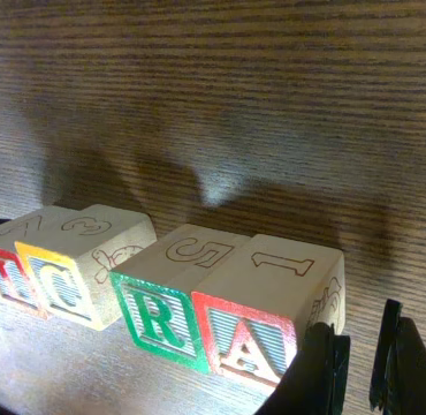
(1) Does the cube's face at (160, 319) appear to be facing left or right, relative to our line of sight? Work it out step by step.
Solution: Normal (right, down, forward): x=-0.63, y=0.40, z=-0.67
Result: left
